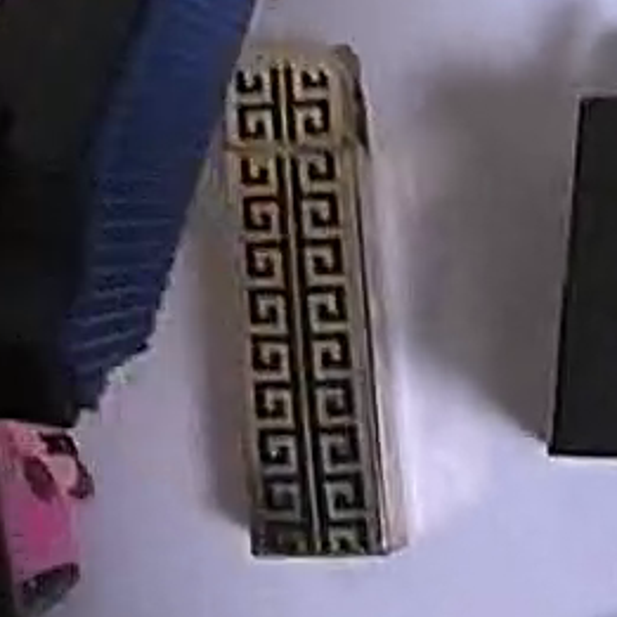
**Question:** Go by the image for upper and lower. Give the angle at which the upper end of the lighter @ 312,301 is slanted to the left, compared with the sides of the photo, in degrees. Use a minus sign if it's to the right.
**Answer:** 5

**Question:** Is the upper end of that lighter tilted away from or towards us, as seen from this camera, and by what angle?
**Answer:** Away by 5°

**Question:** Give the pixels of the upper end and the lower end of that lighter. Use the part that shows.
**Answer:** 295,42 and 336,556

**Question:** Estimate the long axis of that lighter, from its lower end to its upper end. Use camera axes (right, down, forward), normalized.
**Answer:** [-0.05, -1.00, 0.08]

